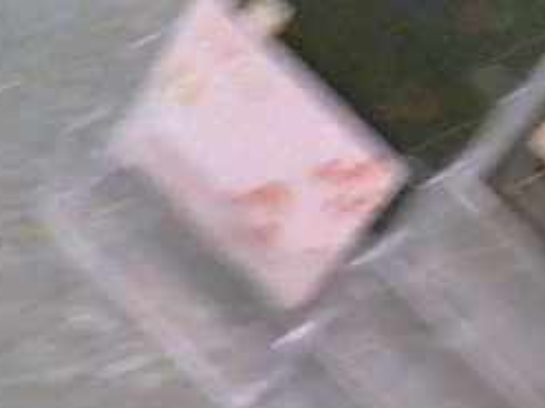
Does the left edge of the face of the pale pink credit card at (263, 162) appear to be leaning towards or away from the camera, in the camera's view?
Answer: Away from the camera.
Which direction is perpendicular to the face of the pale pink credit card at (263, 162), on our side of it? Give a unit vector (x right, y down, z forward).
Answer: (-0.45, 0.06, -0.89)
